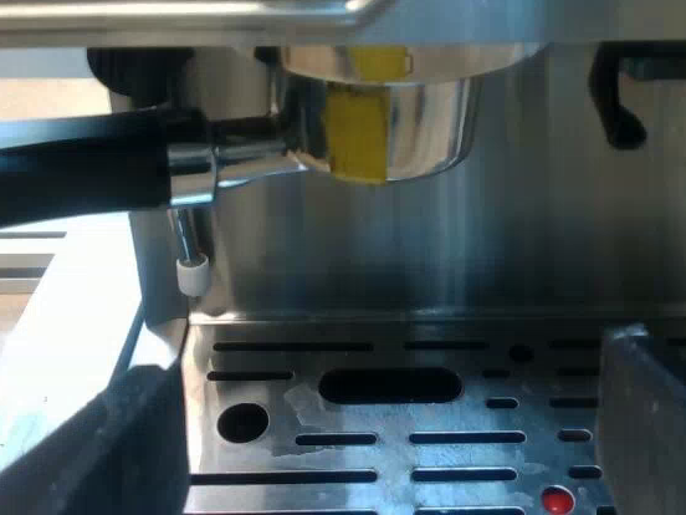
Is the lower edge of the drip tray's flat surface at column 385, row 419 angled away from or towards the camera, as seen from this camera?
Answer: towards the camera
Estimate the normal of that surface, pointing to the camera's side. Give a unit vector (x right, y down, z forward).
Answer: (-0.04, -0.79, -0.61)
